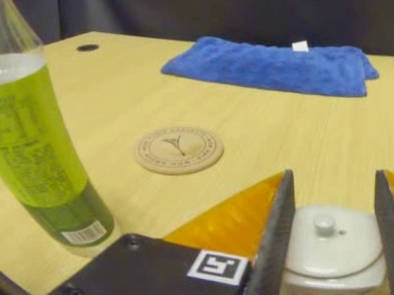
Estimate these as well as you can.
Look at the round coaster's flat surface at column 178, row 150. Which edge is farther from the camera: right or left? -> the left edge
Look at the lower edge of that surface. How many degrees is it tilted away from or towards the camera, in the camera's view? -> 57° towards the camera
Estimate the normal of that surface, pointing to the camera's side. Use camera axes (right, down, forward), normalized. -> (-0.11, -0.84, -0.54)
